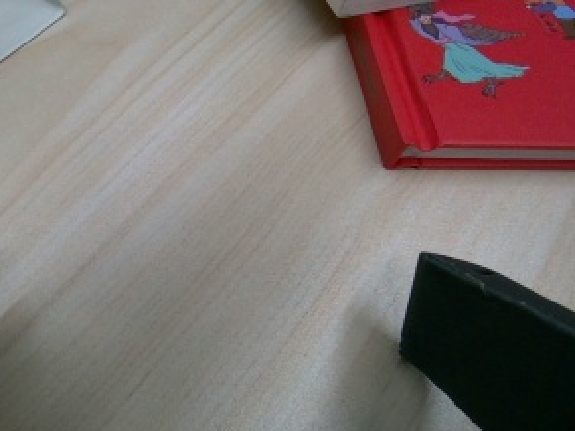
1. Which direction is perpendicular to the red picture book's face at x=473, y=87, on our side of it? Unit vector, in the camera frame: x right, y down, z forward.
[0.24, -0.49, -0.84]
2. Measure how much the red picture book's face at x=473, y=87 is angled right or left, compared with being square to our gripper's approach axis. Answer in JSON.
{"direction": "left", "degrees": 1}
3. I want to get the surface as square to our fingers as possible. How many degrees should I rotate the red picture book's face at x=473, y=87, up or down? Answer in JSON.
{"turn": "down", "degrees": 44}
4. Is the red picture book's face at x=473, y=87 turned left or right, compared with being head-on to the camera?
Right.
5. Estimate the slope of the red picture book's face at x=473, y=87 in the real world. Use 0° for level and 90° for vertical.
1 degree.
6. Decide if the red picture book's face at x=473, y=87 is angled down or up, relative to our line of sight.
Up.
